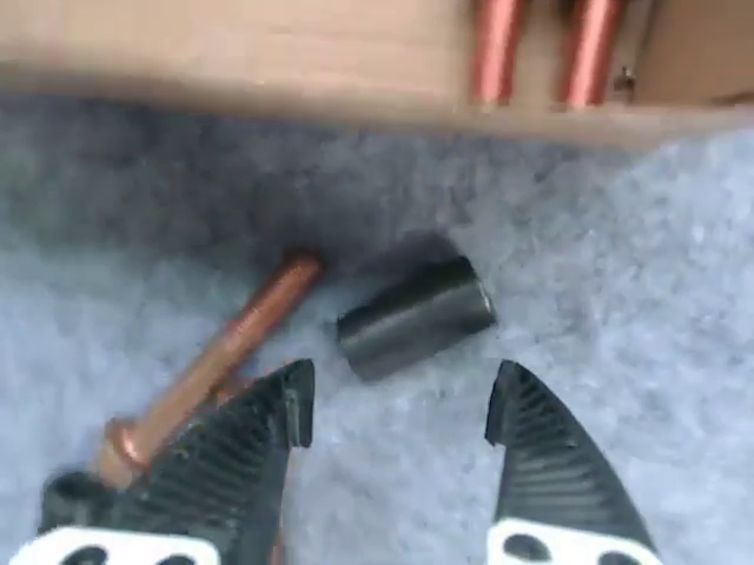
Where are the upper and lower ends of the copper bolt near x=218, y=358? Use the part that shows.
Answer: x=316, y=256 and x=103, y=480
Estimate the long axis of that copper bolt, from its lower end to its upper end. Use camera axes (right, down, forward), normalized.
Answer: (0.69, -0.69, -0.23)
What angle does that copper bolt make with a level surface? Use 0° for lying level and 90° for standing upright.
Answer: 2 degrees.
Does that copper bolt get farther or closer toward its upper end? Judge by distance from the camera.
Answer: Closer.
